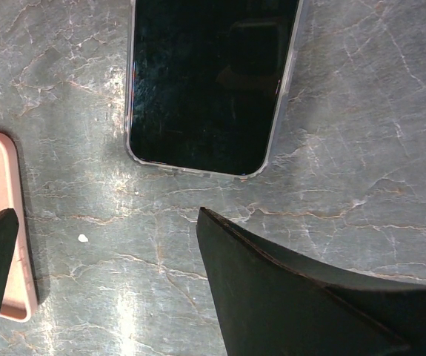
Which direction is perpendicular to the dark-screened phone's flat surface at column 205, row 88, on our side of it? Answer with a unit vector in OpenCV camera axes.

x=-0.08, y=0.33, z=-0.94

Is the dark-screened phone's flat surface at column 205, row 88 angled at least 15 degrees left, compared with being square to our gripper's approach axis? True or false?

true

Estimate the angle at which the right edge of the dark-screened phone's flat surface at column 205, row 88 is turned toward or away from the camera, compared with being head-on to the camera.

toward by 6 degrees

